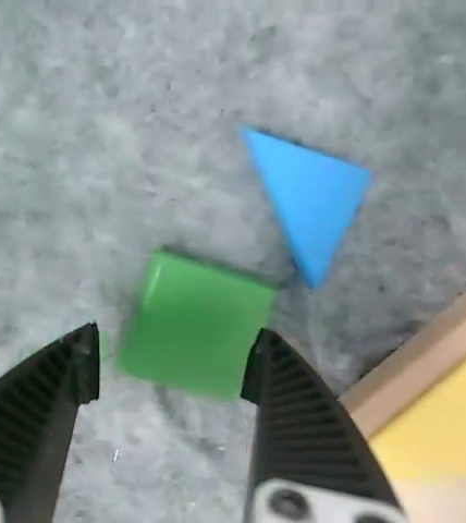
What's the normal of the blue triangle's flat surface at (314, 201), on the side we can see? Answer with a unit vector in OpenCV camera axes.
x=0.13, y=0.25, z=-0.96
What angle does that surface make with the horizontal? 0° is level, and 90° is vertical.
4 degrees
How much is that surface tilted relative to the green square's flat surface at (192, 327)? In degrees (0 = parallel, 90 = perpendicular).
4 degrees
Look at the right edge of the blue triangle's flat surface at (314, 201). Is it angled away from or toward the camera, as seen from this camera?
Away
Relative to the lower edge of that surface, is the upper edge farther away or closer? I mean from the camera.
Closer
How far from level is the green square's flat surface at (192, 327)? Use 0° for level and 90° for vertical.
1 degree
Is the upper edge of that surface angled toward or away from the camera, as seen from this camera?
Toward
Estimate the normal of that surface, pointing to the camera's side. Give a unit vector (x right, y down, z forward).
x=0.18, y=0.20, z=-0.96
